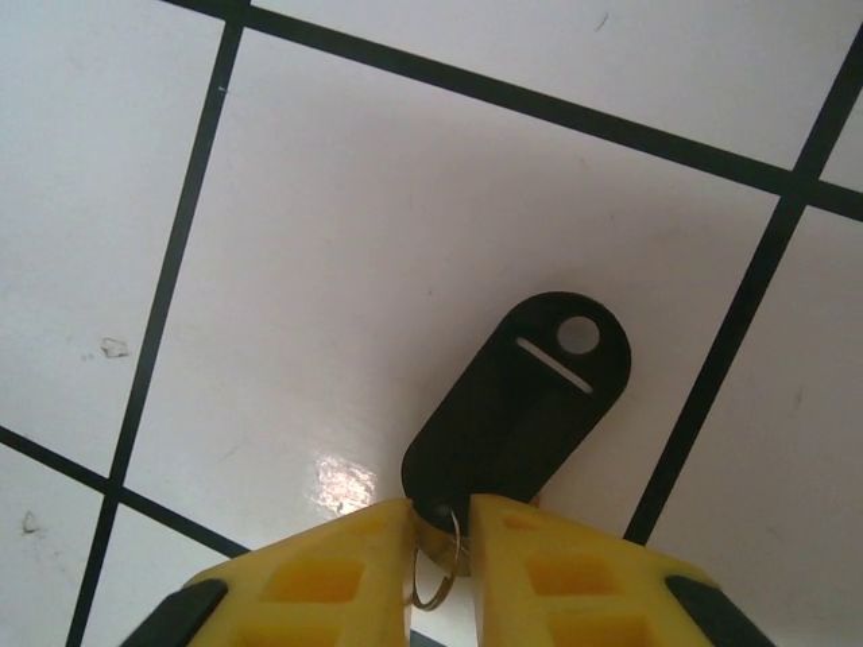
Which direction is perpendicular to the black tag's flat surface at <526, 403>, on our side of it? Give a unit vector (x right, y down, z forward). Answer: x=-0.19, y=0.05, z=-0.98
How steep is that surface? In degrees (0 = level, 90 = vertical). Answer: 3 deg.
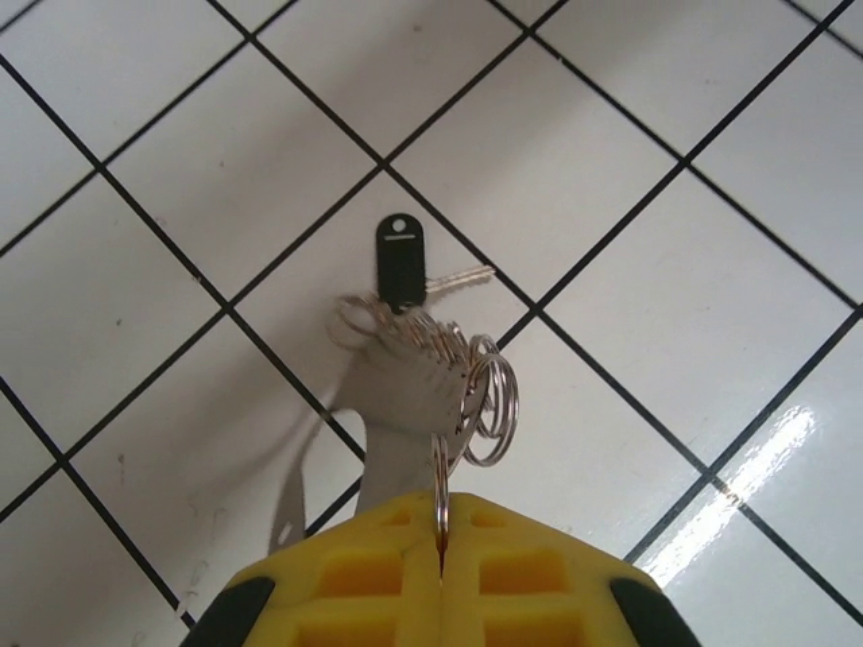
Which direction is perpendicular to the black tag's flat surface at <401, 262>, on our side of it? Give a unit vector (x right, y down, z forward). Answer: x=-0.08, y=-0.21, z=-0.97
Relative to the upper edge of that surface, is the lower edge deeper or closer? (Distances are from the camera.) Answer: Closer.
